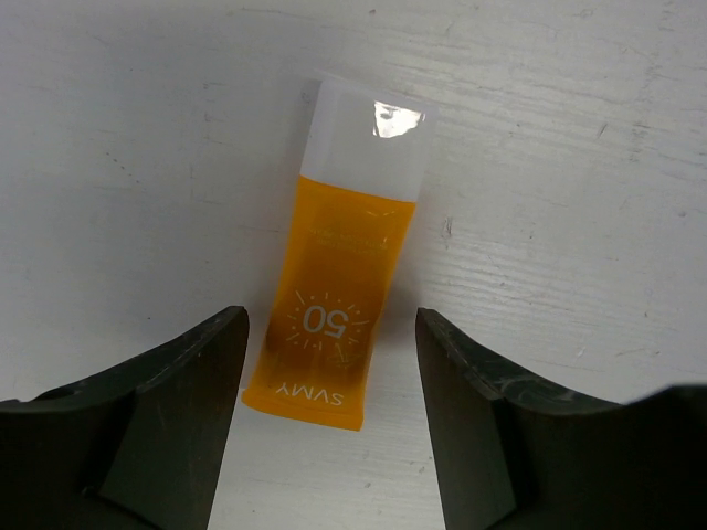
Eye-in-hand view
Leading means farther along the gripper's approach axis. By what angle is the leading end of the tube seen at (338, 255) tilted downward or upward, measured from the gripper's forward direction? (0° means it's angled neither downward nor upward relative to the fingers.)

59 degrees upward.

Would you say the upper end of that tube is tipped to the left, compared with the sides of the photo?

No.

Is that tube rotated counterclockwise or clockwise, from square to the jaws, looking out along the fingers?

Clockwise.

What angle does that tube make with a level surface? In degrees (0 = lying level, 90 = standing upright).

1 degree.

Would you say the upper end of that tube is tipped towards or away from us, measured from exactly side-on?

Towards us.

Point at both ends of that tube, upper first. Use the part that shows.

(381, 88) and (296, 420)

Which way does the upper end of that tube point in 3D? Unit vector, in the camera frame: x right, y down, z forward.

[0.25, -0.91, -0.32]

